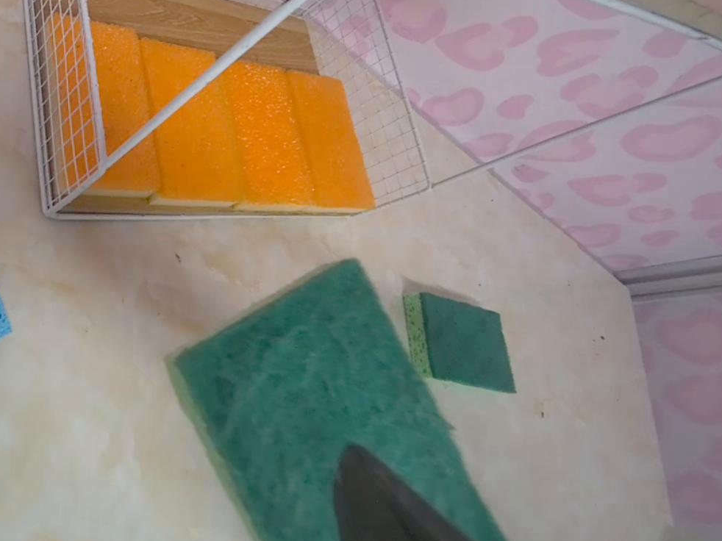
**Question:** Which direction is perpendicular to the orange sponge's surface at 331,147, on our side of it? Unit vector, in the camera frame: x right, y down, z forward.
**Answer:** x=0.79, y=-0.20, z=-0.58

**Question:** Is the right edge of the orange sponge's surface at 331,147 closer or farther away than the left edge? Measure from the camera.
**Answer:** Farther away

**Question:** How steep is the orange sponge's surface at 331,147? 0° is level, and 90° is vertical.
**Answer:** 1°

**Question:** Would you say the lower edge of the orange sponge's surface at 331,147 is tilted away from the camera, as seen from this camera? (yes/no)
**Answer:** No

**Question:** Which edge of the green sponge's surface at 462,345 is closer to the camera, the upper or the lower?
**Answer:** Lower

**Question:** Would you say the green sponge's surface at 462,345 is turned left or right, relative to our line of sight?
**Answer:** Right

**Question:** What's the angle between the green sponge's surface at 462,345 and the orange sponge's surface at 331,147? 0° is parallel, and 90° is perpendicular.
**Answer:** 1°

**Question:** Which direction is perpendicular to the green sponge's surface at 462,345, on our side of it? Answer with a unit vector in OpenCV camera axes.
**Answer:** x=0.78, y=-0.20, z=-0.59

